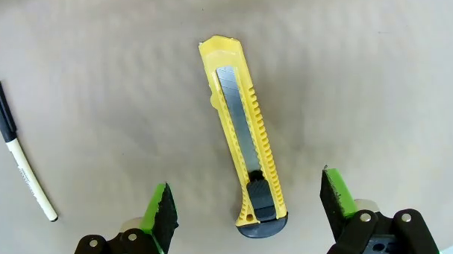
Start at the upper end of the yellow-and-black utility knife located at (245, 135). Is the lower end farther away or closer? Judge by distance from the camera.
Farther away
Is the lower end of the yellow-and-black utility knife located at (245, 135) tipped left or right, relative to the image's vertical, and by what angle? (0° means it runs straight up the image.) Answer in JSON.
{"direction": "right", "degrees": 16}
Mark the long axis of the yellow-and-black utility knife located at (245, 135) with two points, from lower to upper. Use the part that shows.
(273, 235) and (215, 35)
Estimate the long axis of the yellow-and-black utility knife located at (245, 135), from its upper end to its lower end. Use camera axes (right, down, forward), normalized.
x=0.28, y=0.89, z=0.35
